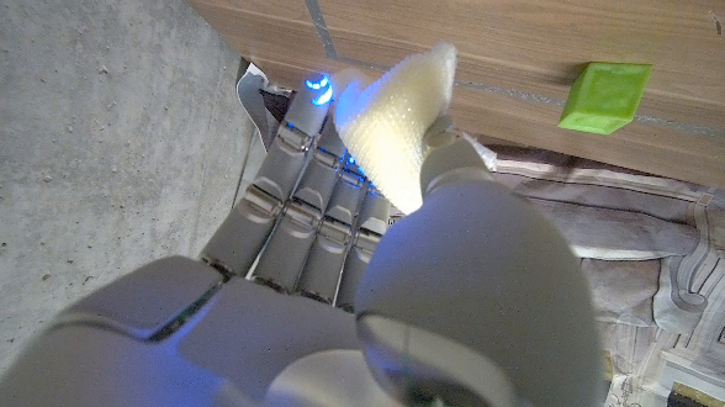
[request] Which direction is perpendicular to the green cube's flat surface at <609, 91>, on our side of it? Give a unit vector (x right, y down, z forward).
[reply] x=-0.38, y=-0.02, z=-0.93
